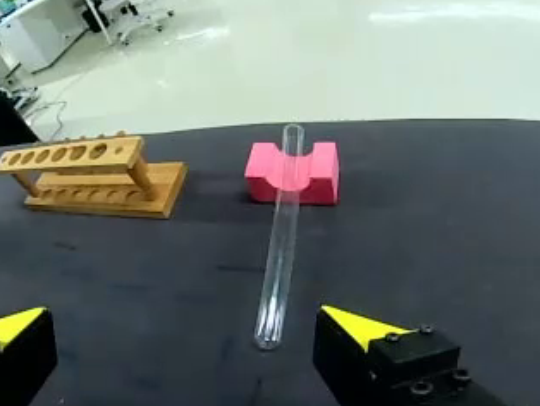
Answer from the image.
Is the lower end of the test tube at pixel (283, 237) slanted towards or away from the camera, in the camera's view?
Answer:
towards
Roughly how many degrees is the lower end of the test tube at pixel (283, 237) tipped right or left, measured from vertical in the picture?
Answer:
7 degrees left
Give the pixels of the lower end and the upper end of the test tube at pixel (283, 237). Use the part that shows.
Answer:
(265, 350) and (294, 124)
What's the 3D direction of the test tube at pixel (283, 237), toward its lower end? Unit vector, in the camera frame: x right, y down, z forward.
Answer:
(-0.12, 0.89, -0.43)
